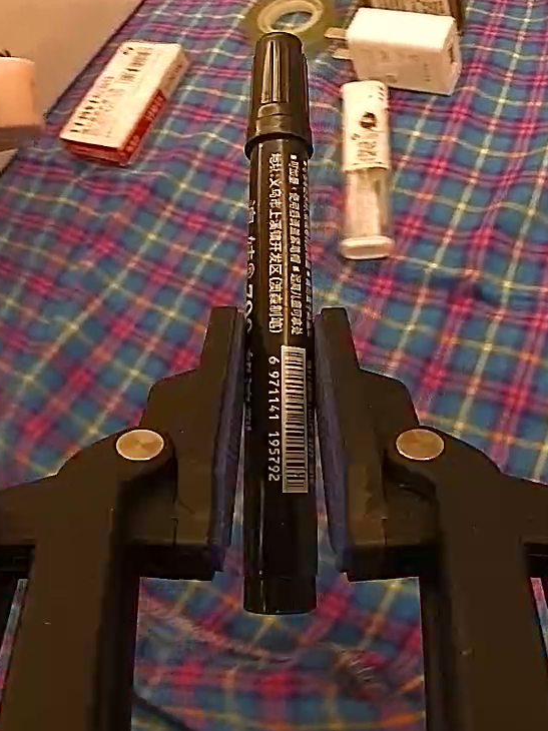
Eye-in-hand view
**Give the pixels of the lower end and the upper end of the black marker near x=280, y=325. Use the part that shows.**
x=279, y=615 and x=279, y=32

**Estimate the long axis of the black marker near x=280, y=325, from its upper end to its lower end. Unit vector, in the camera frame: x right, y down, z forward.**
x=0.00, y=0.98, z=-0.22

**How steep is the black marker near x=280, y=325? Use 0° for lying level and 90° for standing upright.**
7°

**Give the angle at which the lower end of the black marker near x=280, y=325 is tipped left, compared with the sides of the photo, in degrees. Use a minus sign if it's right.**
0

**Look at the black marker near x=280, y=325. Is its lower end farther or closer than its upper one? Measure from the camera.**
Closer

